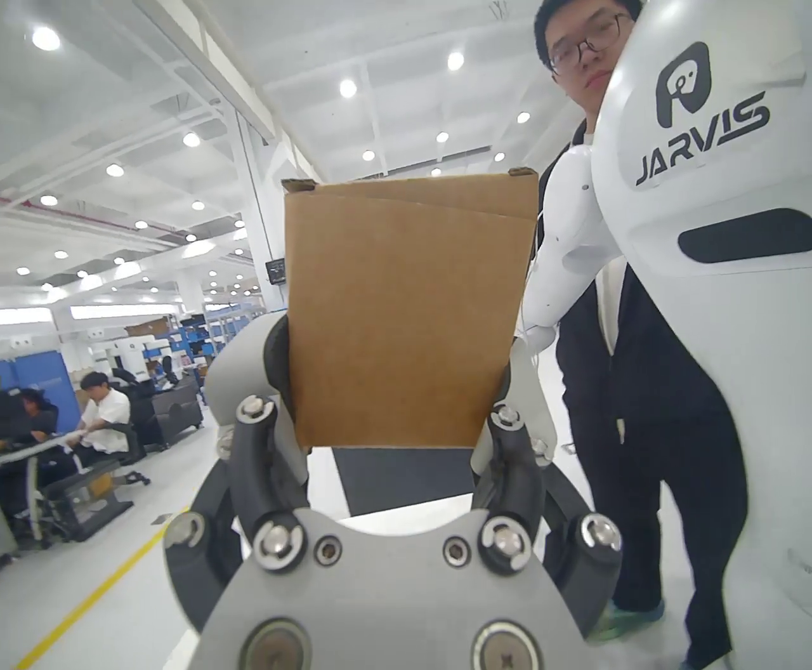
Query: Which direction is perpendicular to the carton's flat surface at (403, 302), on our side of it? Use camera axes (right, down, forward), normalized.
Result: (0.08, 0.16, -0.98)
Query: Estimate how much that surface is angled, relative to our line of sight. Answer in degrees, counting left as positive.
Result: -4
